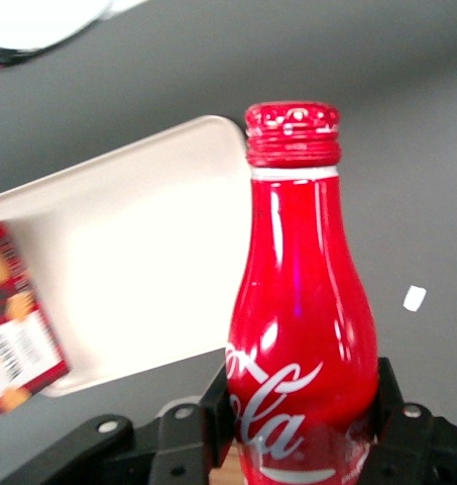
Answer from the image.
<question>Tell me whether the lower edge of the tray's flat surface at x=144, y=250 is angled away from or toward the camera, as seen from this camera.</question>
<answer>Away.</answer>
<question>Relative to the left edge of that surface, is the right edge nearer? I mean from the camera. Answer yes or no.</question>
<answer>Yes.</answer>
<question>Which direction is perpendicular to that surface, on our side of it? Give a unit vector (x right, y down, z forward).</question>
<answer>[-0.32, 0.11, -0.94]</answer>
